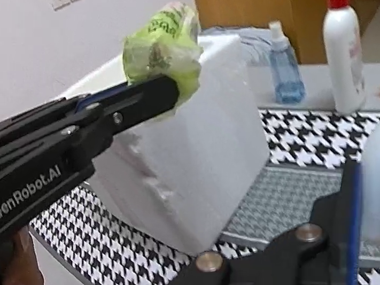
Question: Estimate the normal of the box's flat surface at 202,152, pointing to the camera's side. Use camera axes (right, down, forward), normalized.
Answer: [0.70, 0.13, -0.70]

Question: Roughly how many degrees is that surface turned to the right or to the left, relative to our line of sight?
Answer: right by 48 degrees

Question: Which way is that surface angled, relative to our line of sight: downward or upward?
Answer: down

